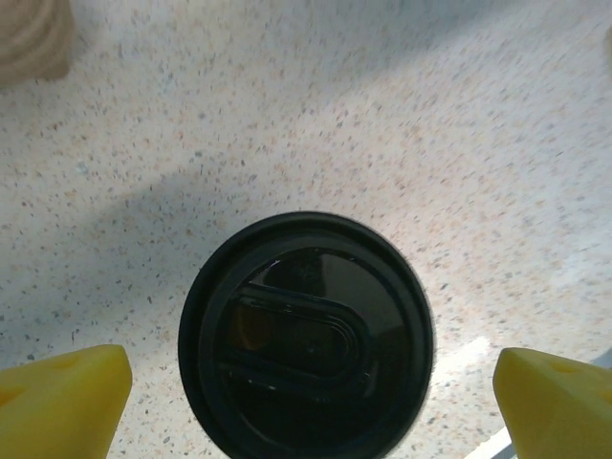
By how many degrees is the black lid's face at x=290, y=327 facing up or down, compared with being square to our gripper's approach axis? 31° up.
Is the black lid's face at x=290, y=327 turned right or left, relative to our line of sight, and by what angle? 5° left.
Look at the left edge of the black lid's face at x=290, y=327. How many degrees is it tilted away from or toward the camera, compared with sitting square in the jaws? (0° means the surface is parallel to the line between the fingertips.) 1° away.
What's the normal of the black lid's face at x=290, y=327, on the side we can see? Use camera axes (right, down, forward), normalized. (-0.04, -0.06, -1.00)
